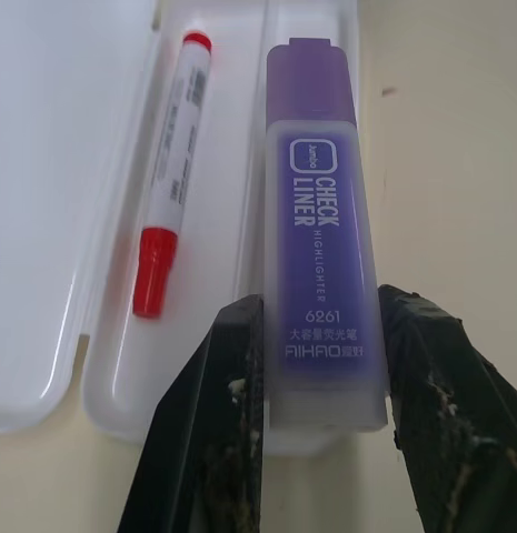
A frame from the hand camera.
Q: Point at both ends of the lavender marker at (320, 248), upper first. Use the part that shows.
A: (313, 36) and (326, 452)
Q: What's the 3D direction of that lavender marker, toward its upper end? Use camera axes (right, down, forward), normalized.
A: x=0.03, y=-0.90, z=0.44
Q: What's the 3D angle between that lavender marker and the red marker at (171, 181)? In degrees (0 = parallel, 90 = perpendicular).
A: 5°.
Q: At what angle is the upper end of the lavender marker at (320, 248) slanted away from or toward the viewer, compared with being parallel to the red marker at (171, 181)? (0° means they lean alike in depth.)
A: 3° away from the viewer.
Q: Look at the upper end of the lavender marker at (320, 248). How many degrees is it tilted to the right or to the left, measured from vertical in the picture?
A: 2° to the left.
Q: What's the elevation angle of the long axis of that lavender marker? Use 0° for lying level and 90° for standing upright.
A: 8°.
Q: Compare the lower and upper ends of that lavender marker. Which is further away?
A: The upper end.
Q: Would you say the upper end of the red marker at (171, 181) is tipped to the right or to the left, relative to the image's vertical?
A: To the right.
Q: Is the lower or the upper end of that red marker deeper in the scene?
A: The upper end.
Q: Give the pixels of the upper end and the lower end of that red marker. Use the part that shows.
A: (200, 32) and (146, 318)
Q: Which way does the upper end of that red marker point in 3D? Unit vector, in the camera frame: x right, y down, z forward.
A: x=0.08, y=-0.92, z=0.38
